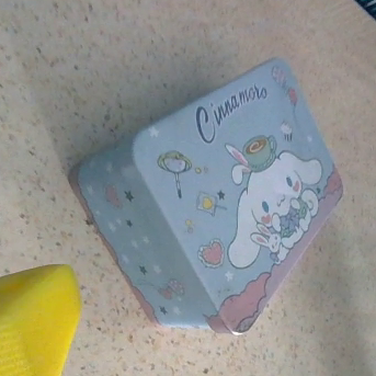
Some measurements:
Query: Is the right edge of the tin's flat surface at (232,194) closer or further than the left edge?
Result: Further
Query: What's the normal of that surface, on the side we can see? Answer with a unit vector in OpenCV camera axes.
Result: (0.63, -0.17, -0.76)
